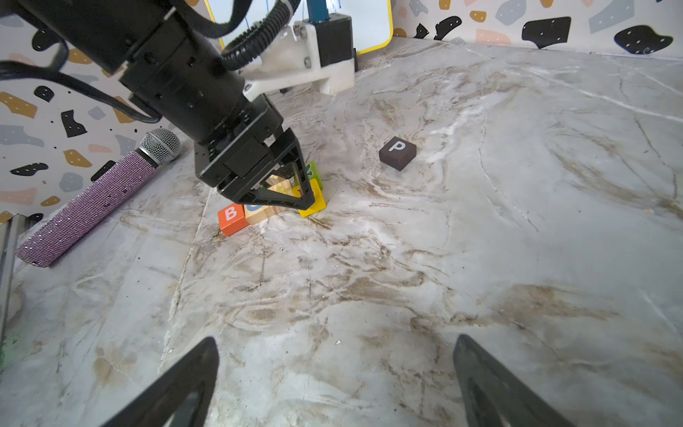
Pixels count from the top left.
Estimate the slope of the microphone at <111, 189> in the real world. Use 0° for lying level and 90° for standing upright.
4 degrees

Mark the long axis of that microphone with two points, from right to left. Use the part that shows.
<173, 133> and <30, 263>

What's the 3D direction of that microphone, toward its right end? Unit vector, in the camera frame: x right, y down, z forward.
[0.56, -0.76, 0.33]

